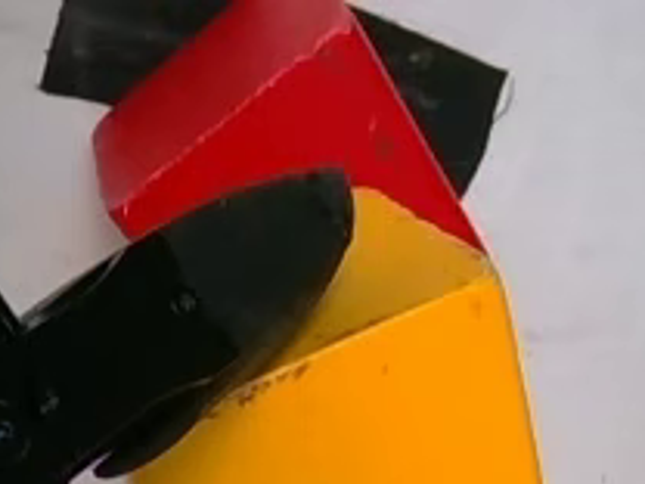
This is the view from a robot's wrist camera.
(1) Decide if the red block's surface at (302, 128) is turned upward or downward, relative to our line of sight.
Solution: Down
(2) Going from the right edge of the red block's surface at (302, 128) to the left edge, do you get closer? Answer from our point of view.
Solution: Yes
